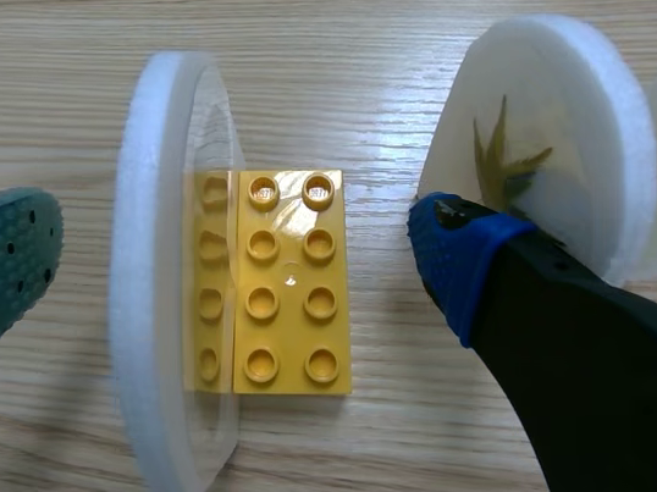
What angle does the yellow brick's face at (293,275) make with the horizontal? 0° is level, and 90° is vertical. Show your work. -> Normal (right, down, forward): [0.08, -0.16, -0.98]
Up: [0.00, -0.22, -0.97]
Result: 6 degrees.
